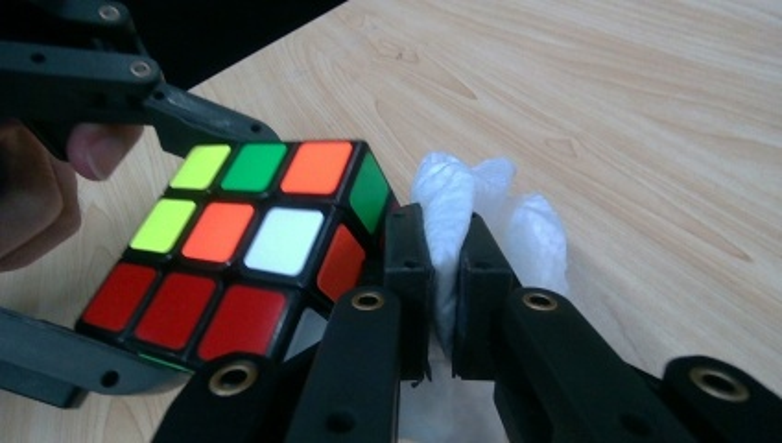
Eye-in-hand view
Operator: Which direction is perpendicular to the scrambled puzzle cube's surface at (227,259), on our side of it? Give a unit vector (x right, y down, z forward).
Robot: x=-0.32, y=-0.51, z=-0.80
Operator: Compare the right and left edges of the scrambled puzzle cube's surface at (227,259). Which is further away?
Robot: the left edge
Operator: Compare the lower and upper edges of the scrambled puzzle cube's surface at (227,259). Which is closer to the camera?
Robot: the lower edge
